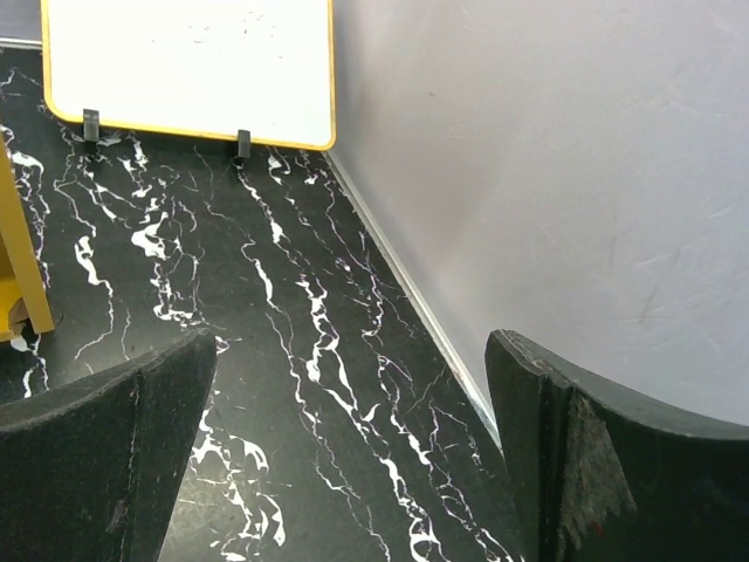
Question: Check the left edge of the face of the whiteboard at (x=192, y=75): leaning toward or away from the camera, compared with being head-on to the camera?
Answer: toward

